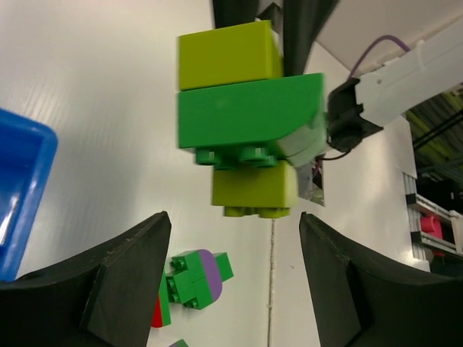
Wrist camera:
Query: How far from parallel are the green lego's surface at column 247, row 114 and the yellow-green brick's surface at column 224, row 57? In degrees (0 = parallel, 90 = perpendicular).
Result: 1 deg
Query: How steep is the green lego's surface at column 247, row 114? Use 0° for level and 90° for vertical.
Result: 58 deg
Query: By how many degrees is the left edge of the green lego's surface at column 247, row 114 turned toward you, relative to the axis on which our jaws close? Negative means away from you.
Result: -17
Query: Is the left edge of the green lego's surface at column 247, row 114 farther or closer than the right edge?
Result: Farther
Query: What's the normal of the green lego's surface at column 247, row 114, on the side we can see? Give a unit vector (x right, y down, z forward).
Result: (-0.34, -0.04, -0.94)
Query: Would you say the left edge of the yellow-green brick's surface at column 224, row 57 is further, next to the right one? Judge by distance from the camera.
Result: Yes
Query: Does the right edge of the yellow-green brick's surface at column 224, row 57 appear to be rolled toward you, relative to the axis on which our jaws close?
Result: Yes
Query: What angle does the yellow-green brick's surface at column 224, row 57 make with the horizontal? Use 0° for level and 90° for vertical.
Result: 57 deg
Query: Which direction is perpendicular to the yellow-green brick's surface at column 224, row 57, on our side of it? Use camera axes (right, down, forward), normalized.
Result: (-0.32, -0.05, -0.95)
